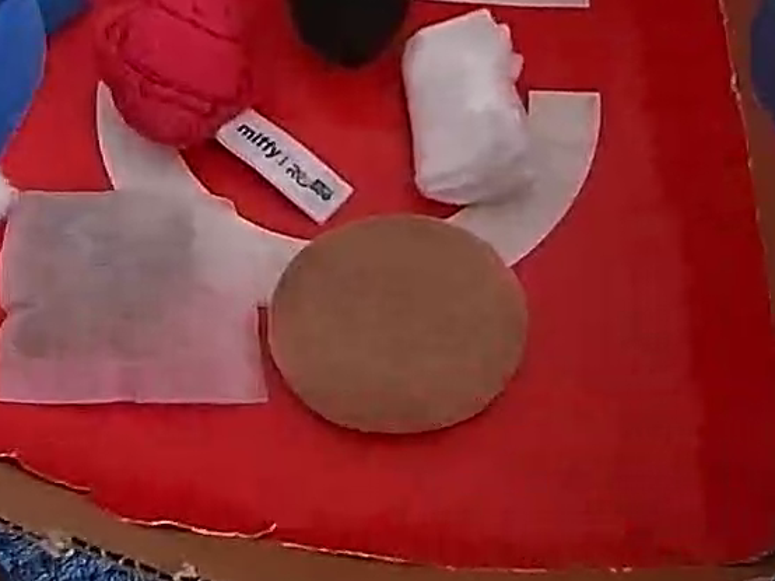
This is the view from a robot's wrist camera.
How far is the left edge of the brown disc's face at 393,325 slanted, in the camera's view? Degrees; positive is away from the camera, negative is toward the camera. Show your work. Normal (right, down, forward): (-0.06, -0.34, -0.94)
Result: 3
